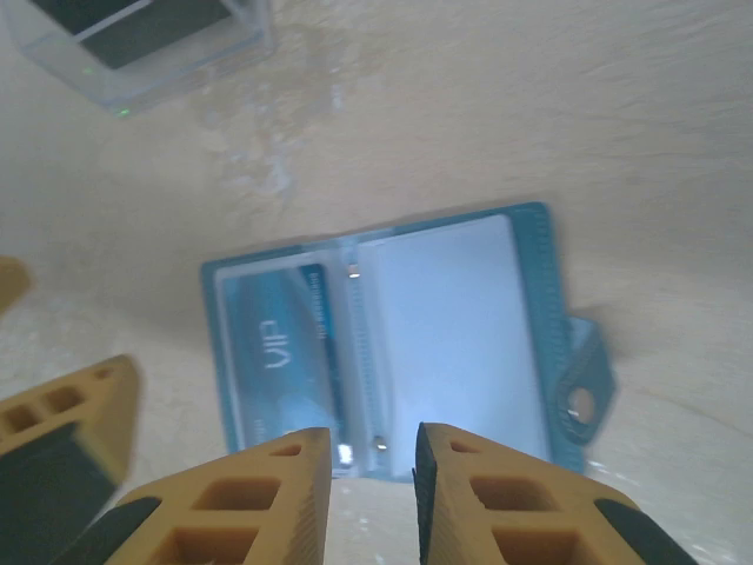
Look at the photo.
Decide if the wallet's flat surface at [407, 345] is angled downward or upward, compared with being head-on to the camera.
down
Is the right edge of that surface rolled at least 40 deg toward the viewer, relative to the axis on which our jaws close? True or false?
false
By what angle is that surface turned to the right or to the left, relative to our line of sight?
17 deg left
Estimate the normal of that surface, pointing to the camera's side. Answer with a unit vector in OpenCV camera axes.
[-0.35, 0.07, -0.94]
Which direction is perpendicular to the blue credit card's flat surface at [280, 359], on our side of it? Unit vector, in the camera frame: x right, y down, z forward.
[-0.37, 0.09, -0.93]
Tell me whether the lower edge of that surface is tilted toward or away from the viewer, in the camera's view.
away
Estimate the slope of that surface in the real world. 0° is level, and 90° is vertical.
2 deg
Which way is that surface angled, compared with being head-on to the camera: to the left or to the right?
left
